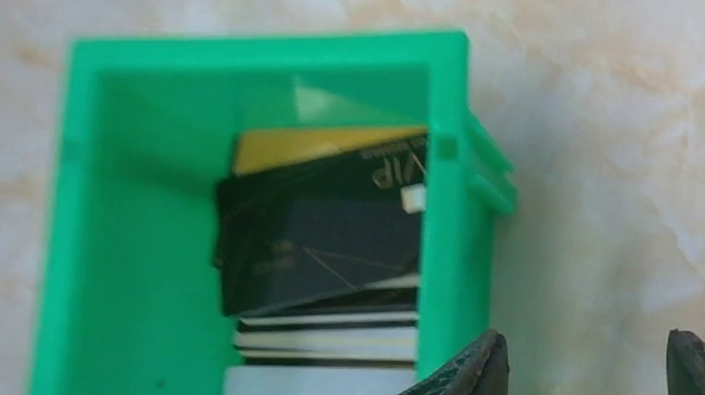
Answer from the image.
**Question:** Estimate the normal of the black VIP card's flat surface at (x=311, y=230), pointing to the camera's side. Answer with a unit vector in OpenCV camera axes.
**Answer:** (-0.45, -0.23, -0.86)

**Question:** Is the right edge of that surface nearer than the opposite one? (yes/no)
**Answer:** yes

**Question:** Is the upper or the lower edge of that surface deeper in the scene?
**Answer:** the upper edge

